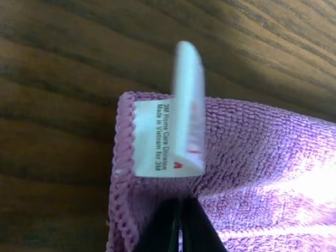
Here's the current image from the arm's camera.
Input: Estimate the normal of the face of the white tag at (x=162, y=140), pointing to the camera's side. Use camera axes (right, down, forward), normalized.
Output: [0.13, -0.04, -0.99]
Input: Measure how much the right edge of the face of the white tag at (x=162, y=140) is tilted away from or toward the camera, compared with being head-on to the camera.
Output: away by 6 deg
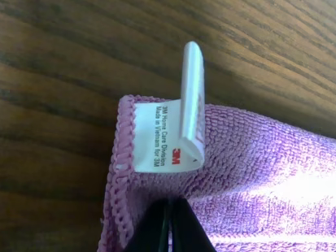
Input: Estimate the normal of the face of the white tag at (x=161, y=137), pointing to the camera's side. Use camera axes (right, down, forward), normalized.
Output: [0.03, -0.14, -0.99]
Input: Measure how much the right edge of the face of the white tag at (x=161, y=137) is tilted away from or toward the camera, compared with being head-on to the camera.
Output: away by 1 deg
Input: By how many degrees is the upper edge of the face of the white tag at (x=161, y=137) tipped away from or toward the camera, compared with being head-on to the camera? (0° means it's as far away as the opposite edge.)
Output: away by 6 deg
